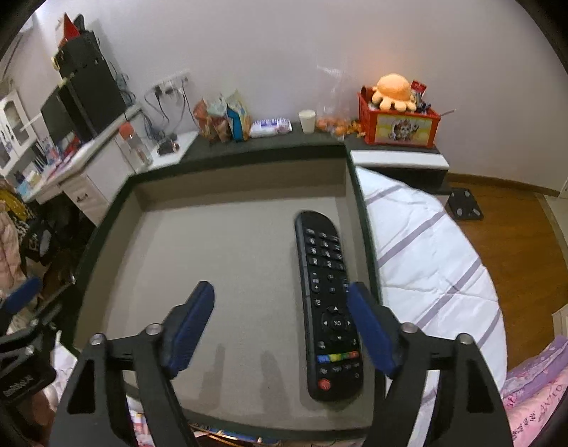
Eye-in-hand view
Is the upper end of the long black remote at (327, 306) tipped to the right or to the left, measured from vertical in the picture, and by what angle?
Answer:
To the left by 7°
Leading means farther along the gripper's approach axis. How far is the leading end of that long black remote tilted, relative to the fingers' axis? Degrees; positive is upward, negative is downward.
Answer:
38
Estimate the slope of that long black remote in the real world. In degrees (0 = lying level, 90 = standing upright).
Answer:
1°
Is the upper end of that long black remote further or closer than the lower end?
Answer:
Further
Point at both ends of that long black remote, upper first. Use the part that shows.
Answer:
(311, 209) and (336, 402)
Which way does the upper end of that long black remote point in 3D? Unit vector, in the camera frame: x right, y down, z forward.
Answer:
[-0.05, -0.78, 0.62]
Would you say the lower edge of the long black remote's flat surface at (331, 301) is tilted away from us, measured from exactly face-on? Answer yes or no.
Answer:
No
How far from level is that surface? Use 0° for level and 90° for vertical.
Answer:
22°
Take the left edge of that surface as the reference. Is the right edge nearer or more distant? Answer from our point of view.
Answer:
More distant
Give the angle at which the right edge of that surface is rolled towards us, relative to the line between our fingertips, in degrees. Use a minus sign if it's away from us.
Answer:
-12
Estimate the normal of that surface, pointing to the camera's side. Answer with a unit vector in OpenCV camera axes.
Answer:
[0.23, -0.61, -0.75]
